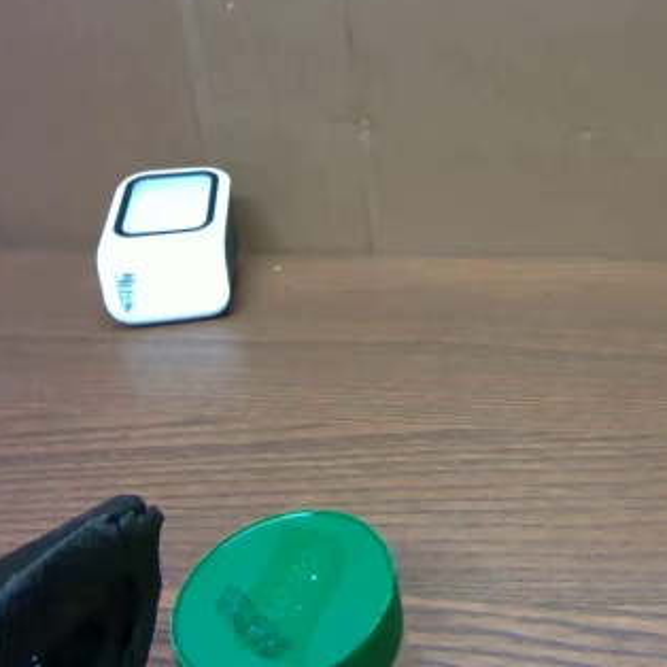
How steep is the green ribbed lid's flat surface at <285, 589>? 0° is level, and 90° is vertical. 1 degree
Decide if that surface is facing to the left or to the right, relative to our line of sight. left
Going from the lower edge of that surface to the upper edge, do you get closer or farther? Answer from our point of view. farther
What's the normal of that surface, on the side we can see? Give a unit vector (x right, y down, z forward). x=-0.12, y=-0.86, z=-0.50
